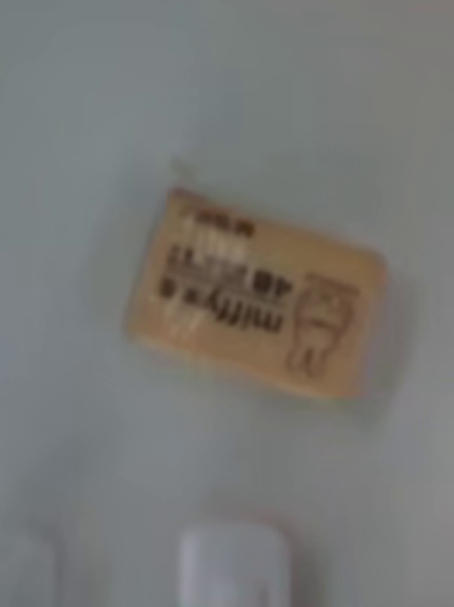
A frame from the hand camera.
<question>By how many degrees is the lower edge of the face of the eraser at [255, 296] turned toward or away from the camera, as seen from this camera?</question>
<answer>1 degree toward</answer>
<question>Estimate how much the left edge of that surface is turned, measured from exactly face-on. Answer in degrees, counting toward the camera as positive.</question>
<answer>8</answer>
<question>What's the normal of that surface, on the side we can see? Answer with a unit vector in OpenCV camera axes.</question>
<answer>x=0.12, y=-0.01, z=-0.99</answer>
